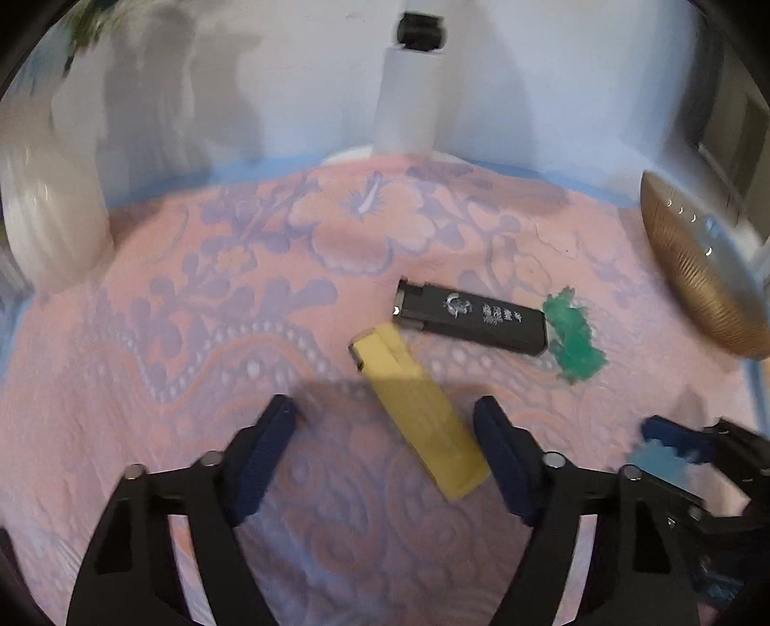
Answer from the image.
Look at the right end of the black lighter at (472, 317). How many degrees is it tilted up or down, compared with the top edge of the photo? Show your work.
Ends: right (549, 338); left (395, 297)
Result: down by 15 deg
